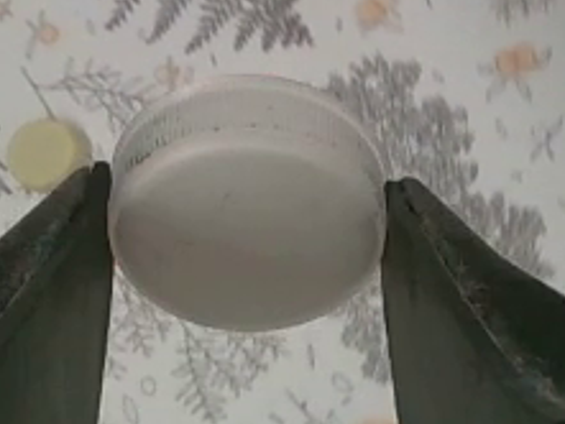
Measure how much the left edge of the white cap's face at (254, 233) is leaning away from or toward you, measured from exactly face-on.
0°
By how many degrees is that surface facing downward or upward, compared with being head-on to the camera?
42° down
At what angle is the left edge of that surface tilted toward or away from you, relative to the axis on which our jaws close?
1° toward
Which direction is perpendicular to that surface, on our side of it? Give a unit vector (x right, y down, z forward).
x=0.03, y=0.65, z=-0.76
